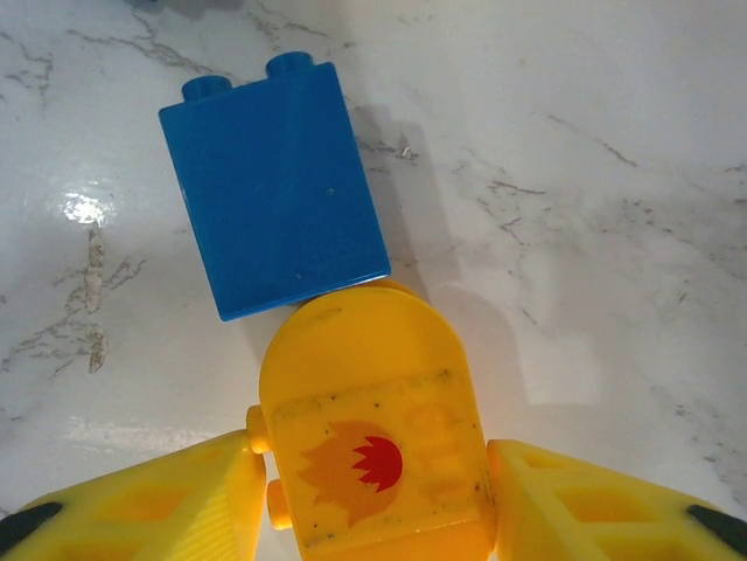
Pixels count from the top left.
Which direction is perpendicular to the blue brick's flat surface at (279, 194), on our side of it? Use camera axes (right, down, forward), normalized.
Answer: x=0.02, y=0.05, z=-1.00
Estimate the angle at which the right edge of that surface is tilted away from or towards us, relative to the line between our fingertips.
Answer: 2° away from us
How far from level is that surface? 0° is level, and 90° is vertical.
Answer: 1°
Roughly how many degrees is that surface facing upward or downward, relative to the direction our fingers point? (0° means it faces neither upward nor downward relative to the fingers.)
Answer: 21° upward
